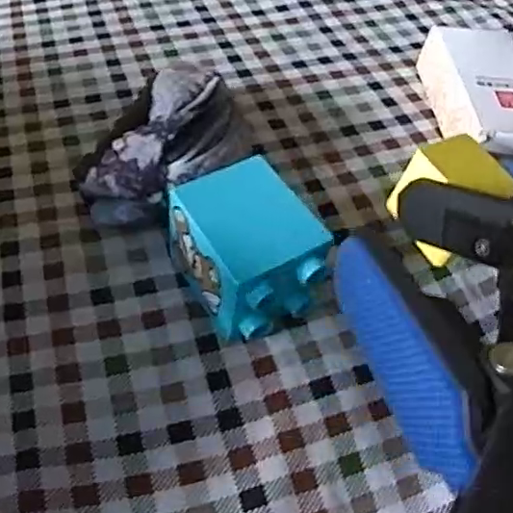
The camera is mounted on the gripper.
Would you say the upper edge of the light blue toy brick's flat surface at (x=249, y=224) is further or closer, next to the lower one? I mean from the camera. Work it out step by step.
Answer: Normal (right, down, forward): x=0.11, y=-0.58, z=-0.81
Result: Further.
